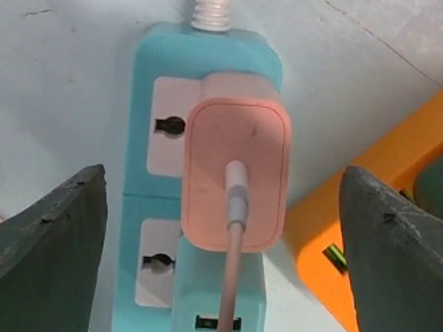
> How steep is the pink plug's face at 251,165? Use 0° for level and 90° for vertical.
6 deg.
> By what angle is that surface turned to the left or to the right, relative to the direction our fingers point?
Left by 1 deg.
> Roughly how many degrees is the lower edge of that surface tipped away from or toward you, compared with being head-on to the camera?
Away by 15 deg.
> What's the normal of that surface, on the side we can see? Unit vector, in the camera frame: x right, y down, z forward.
[-0.03, 0.26, -0.96]
